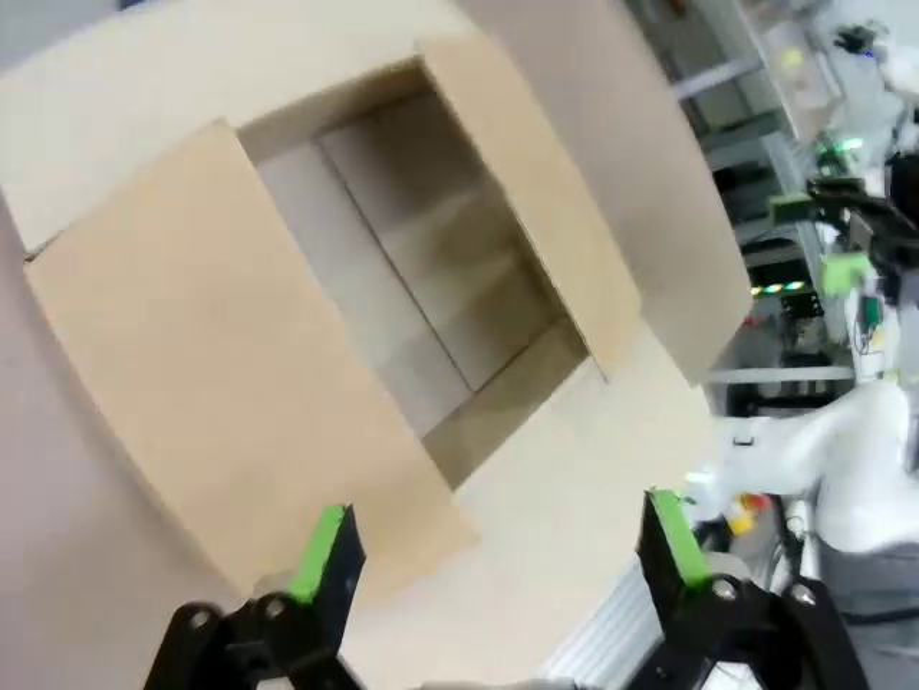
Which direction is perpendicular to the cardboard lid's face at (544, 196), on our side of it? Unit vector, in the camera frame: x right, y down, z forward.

[0.73, -0.26, -0.64]

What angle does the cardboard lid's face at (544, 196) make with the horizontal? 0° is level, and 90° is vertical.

20°

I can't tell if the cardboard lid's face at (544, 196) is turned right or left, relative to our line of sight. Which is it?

right

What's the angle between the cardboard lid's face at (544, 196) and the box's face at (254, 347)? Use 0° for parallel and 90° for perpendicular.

28°

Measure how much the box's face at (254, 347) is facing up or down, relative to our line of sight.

0°

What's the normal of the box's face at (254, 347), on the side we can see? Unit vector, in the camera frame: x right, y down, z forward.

[0.42, 0.00, -0.91]

